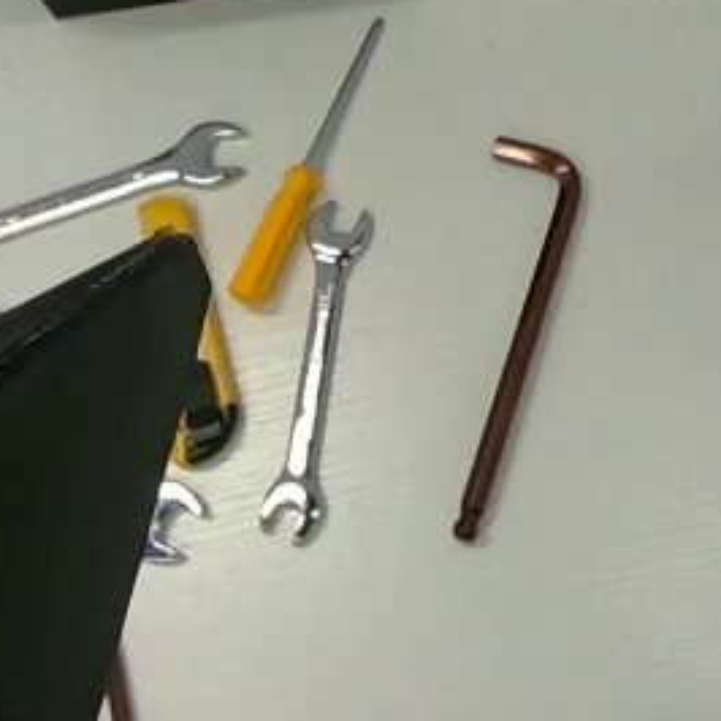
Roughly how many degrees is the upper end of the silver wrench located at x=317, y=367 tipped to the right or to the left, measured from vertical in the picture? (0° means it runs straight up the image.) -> 9 degrees to the right
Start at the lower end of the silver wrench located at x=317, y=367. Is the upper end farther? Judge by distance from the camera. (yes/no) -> yes
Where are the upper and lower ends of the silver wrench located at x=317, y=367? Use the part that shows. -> x=343, y=203 and x=289, y=542
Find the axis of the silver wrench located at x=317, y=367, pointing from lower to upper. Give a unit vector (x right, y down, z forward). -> (0.12, -0.96, 0.27)
